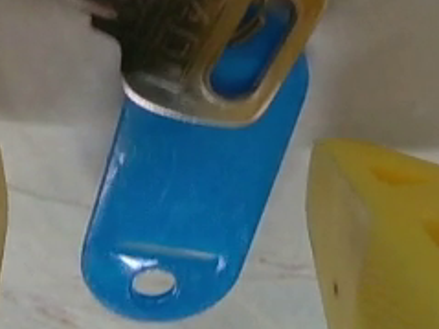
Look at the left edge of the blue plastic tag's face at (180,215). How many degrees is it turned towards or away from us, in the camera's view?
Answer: 4° towards us
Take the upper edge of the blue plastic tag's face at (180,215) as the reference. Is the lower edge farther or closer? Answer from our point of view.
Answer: farther
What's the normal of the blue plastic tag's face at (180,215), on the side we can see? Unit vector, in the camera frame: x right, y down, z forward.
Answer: (0.11, 0.60, -0.79)
